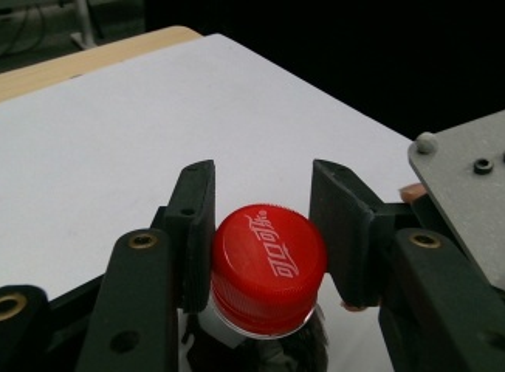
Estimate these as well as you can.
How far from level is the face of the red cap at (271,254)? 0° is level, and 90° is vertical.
8°

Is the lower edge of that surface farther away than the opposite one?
no

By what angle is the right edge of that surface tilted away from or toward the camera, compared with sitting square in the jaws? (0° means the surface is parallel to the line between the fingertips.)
4° away from the camera

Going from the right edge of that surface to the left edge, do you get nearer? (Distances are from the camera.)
yes

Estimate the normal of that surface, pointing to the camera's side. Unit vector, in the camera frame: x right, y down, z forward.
(0.09, -0.75, -0.66)

